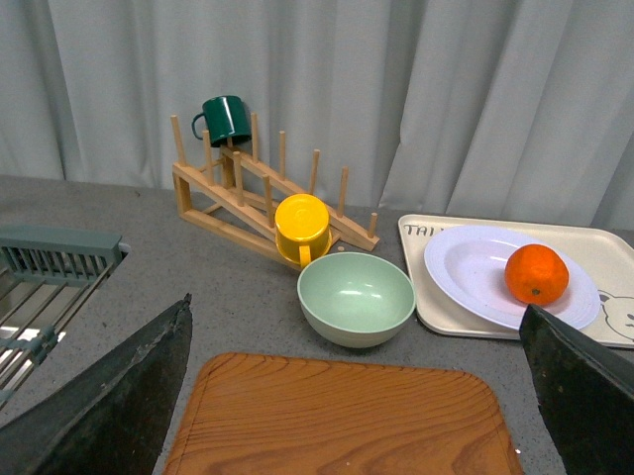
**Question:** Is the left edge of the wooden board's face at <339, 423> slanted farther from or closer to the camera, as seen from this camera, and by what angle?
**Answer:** 7° closer

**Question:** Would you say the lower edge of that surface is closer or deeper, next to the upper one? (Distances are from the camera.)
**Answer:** closer

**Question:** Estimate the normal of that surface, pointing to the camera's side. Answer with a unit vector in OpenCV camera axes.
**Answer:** (0.07, -0.83, -0.55)

